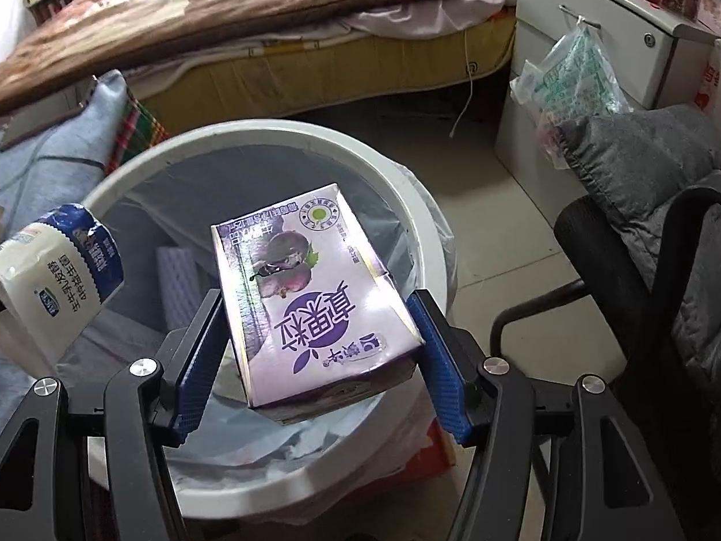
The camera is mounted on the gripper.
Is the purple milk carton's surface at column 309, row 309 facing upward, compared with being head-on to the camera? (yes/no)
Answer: Yes
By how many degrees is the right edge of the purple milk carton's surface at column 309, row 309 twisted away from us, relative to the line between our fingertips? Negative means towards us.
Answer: -7
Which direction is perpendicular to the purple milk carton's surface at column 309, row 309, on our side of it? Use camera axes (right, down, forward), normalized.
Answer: [-0.01, -0.54, -0.84]
